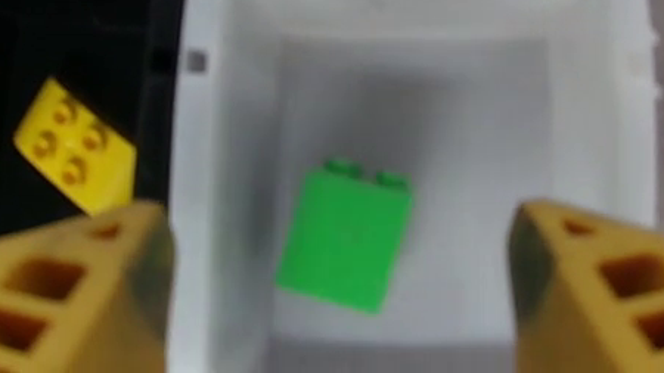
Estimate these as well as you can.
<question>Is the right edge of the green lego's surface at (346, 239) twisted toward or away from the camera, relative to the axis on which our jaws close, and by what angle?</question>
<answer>6° toward</answer>
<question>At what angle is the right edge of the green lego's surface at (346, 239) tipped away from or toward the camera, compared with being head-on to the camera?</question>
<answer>6° toward</answer>
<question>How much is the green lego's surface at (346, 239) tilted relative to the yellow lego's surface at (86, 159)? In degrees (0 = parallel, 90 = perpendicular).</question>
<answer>6°</answer>
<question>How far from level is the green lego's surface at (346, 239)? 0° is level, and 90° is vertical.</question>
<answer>6°</answer>
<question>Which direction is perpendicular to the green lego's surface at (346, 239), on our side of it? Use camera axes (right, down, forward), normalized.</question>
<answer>[-0.13, -0.09, -0.99]</answer>
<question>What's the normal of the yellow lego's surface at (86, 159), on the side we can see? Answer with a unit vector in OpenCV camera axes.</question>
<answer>[-0.13, 0.01, -0.99]</answer>
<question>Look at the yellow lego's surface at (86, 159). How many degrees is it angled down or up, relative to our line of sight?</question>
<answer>3° up</answer>
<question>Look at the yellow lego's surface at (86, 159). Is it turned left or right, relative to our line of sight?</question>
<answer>Left</answer>
